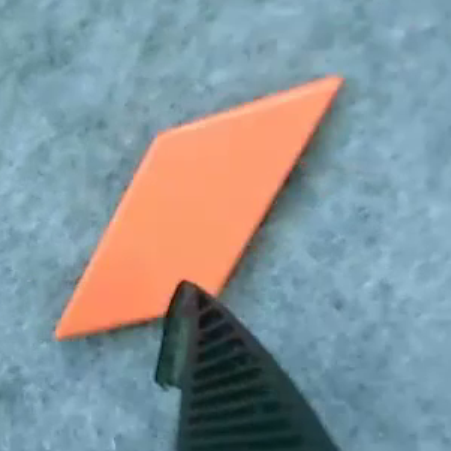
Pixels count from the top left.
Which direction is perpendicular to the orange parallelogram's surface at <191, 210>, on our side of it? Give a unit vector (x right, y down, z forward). x=0.03, y=0.21, z=-0.98
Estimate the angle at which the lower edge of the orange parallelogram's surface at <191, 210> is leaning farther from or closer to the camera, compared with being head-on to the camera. 11° farther
